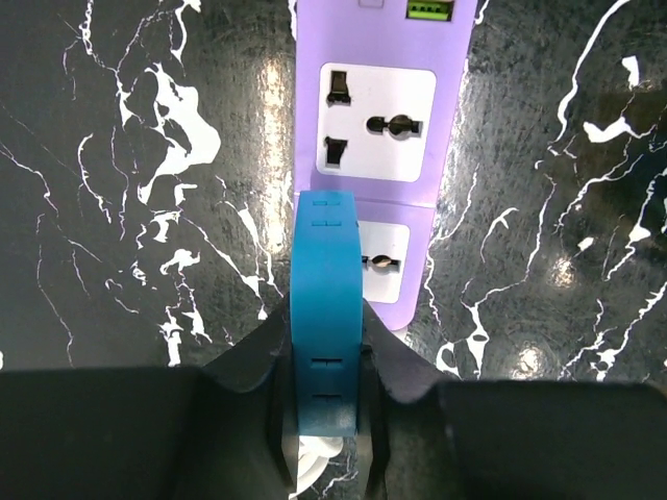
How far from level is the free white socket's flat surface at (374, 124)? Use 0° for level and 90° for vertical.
1 degree
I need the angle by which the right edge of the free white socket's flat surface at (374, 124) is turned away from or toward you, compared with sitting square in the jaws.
3 degrees toward
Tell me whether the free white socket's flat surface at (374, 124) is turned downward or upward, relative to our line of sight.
Down
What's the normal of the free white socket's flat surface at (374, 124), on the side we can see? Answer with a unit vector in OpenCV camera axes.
[-0.06, 0.49, -0.87]
